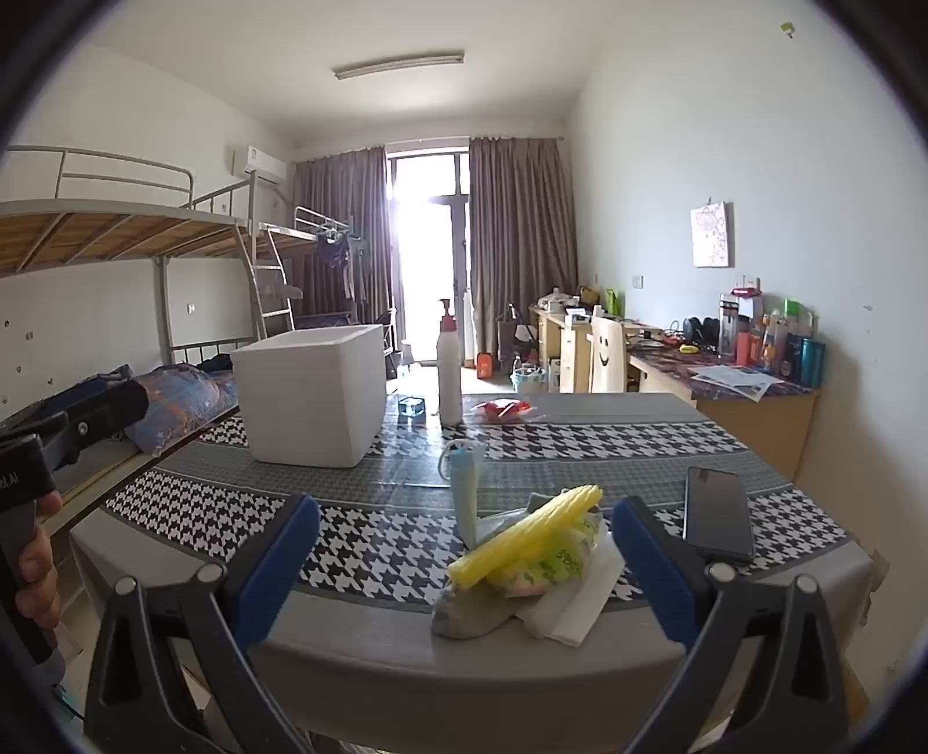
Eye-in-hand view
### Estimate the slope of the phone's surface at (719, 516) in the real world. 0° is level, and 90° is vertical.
1 degree

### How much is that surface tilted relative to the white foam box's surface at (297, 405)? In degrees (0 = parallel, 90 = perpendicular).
90 degrees

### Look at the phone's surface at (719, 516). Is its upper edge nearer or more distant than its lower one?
More distant

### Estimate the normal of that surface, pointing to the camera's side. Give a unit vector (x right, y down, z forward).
(-0.03, -0.97, -0.26)

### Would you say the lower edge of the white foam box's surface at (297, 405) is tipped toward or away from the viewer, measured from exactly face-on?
Away from the viewer

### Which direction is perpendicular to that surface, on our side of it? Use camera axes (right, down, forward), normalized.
(-0.05, 0.26, -0.96)

